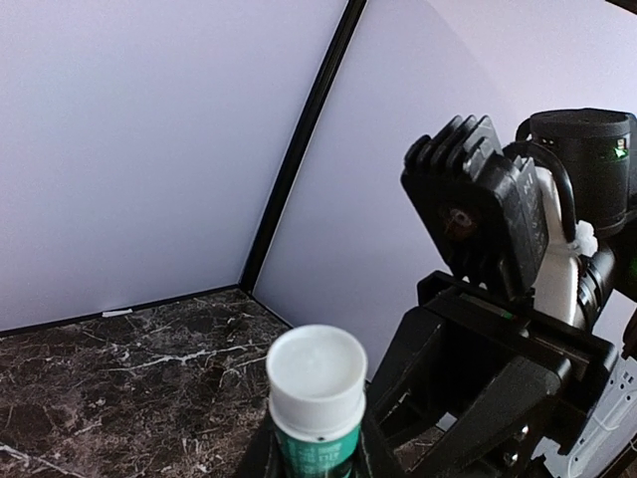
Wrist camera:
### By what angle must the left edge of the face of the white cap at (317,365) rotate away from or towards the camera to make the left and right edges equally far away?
0 degrees

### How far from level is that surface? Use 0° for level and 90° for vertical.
30 degrees

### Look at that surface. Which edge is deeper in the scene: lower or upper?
the upper edge

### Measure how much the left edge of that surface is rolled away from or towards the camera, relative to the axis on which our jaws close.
1 degree towards the camera

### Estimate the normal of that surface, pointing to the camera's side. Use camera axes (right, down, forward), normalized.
[0.00, -0.79, -0.61]

